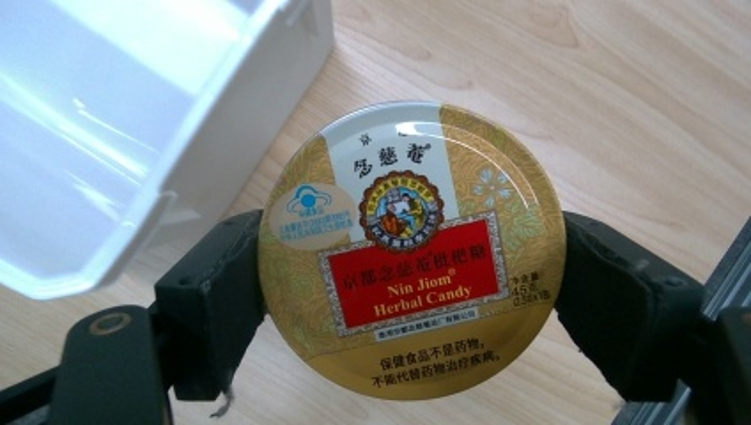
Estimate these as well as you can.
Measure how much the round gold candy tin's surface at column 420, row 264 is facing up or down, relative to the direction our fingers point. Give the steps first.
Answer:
Normal (right, down, forward): (0.04, 0.17, -0.99)
Fingers: (-0.01, -0.31, 0.95)
Result: 8° up.
